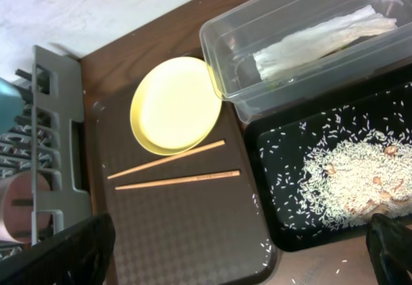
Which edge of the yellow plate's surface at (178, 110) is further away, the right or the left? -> The left edge
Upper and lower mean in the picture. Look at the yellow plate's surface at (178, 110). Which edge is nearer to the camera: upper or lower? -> The lower edge
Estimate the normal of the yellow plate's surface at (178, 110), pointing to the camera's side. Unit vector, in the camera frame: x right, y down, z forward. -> (-0.42, -0.23, -0.88)
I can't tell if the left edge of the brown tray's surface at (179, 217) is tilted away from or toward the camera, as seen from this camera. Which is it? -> Away
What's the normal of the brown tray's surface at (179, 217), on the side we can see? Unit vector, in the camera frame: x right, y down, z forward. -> (-0.42, -0.23, -0.88)
